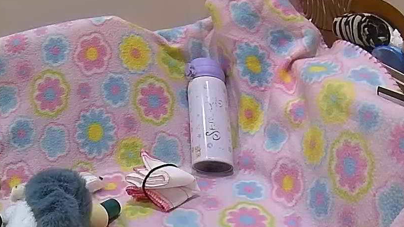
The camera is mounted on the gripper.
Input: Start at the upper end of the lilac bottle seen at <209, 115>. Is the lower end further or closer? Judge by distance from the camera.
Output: Closer.
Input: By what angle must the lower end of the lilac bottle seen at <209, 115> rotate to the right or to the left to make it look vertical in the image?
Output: Turn it left by 4 degrees.
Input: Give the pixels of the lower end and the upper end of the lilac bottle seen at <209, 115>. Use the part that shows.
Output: <212, 173> and <204, 57>
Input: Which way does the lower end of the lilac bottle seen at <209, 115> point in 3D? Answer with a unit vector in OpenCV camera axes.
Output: [0.02, 0.88, -0.47]
